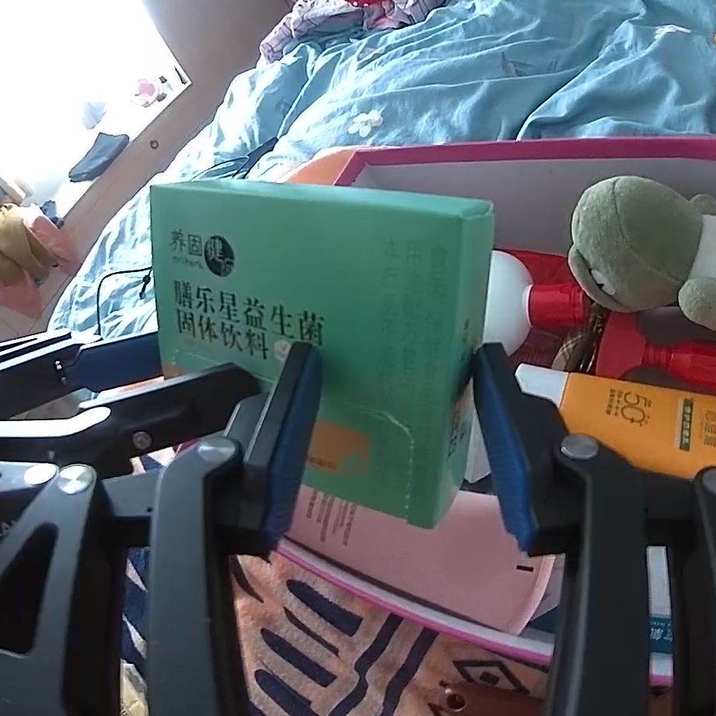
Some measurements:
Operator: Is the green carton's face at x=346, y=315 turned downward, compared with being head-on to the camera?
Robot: Yes
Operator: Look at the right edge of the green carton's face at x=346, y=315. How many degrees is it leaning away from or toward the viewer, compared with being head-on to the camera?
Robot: 29 deg toward
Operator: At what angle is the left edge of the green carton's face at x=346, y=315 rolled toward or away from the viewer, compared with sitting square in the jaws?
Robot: 23 deg away
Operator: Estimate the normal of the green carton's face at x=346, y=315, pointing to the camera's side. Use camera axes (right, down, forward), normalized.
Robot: [-0.45, 0.36, -0.82]
